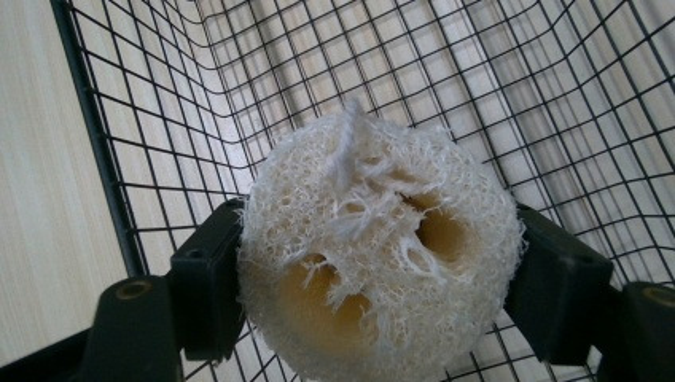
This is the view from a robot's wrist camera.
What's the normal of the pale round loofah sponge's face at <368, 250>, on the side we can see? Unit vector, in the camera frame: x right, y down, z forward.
x=-0.06, y=0.16, z=-0.99
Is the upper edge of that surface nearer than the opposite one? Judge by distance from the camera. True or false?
true
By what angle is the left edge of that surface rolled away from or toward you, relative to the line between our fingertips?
away by 4°
